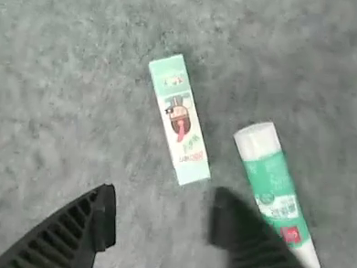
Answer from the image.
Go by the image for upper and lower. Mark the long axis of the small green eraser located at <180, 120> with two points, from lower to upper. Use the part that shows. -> <195, 181> and <164, 57>
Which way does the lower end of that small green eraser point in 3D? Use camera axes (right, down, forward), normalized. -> (0.24, 0.96, 0.12)
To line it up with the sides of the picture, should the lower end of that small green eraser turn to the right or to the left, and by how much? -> turn it 14 degrees to the left
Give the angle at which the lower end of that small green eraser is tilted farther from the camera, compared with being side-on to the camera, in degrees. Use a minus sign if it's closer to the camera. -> 5
